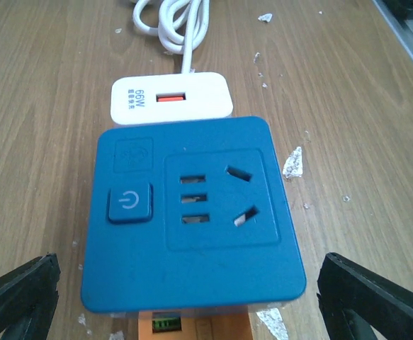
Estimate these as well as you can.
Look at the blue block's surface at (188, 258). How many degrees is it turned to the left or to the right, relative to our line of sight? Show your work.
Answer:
Normal (right, down, forward): (0.00, -0.50, -0.87)
Result: to the left by 3 deg
